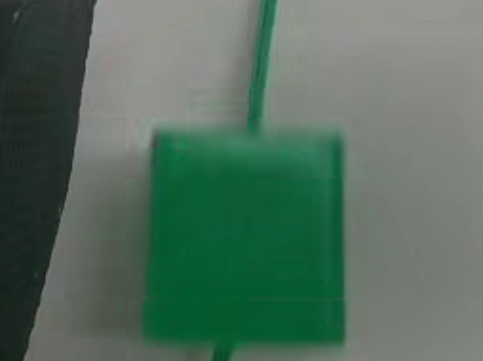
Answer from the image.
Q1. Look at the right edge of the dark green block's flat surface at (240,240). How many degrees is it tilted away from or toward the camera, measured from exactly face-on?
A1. 3 degrees away.

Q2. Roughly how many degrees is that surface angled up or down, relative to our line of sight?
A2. 7 degrees down.

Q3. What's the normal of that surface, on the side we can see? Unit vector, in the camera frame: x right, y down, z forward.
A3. x=0.05, y=0.05, z=-1.00

